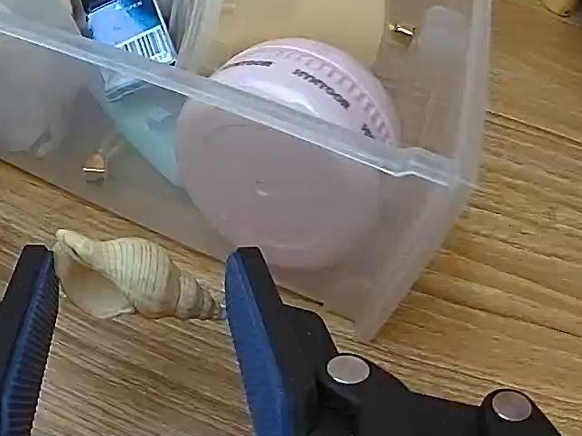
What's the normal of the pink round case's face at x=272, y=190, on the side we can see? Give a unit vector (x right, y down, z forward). x=-0.41, y=0.77, z=-0.49
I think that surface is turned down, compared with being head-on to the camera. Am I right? yes
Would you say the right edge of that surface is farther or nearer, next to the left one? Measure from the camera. nearer
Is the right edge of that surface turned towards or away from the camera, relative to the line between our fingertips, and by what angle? towards by 33°
